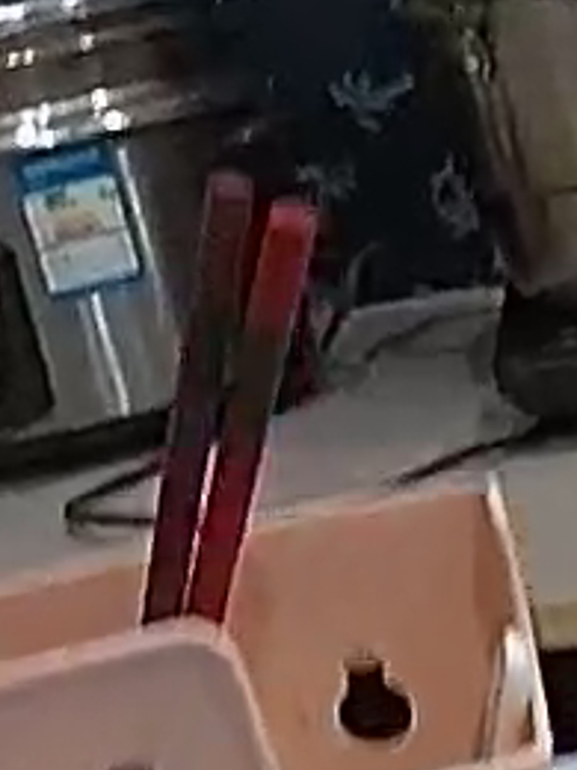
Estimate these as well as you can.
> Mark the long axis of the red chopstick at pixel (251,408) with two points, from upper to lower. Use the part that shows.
(298,198) and (205,620)
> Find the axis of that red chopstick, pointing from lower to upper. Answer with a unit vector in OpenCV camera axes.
x=0.21, y=-0.93, z=-0.29
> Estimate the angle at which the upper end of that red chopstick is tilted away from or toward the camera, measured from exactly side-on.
18° toward the camera
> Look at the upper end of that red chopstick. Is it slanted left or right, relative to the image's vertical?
right
